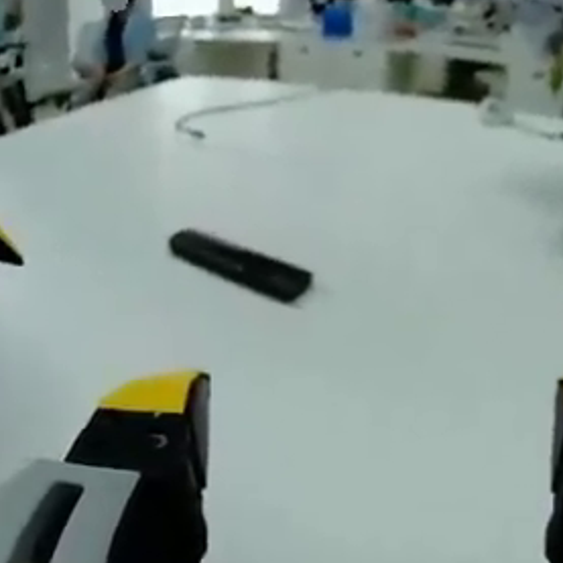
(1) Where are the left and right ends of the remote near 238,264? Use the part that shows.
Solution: 170,237 and 307,289
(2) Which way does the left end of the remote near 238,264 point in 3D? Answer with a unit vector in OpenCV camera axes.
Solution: [-0.83, -0.29, 0.47]
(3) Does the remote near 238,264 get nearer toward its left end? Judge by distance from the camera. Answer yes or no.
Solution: no
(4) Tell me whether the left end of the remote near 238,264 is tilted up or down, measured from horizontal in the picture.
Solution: up
